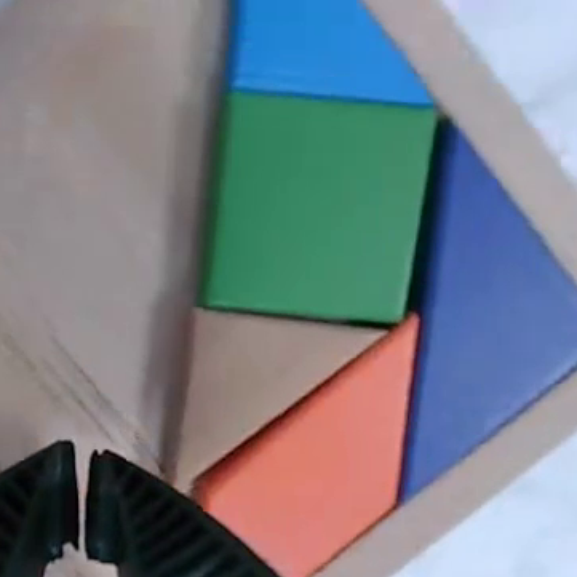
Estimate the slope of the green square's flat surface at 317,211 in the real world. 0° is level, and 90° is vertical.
1 degree
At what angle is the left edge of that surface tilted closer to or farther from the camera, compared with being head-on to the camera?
16 degrees closer to the camera
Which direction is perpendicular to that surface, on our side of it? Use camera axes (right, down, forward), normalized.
x=0.24, y=0.00, z=-0.97
